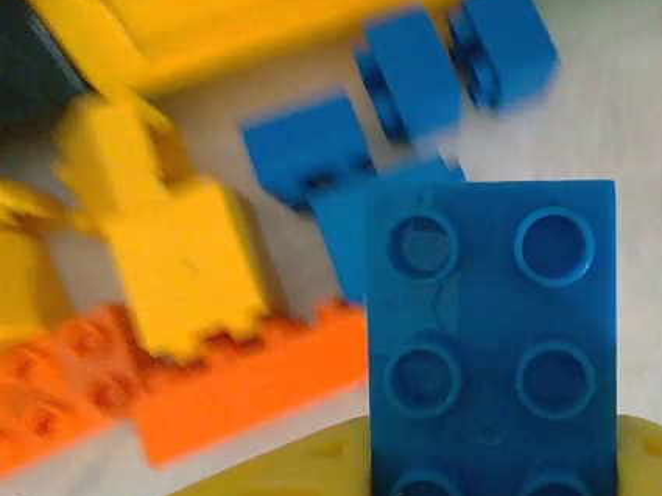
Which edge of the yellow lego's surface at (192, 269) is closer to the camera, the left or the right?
Right.

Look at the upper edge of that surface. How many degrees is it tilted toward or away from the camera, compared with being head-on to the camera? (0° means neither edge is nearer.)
Away by 4 degrees.

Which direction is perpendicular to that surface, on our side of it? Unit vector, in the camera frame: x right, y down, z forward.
[-0.15, -0.09, -0.98]

